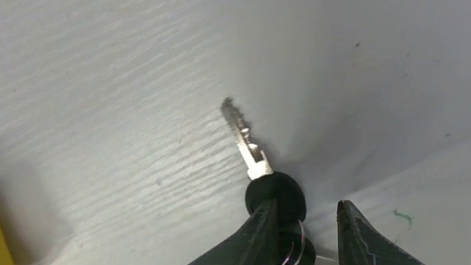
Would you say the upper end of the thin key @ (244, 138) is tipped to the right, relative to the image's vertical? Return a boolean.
False
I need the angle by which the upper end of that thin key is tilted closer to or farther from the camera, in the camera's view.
12 deg closer.
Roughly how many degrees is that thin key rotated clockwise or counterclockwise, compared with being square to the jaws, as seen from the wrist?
26 deg CCW.
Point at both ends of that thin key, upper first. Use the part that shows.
(224, 99) and (263, 177)
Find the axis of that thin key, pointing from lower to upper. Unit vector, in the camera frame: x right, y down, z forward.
(-0.43, -0.88, -0.18)
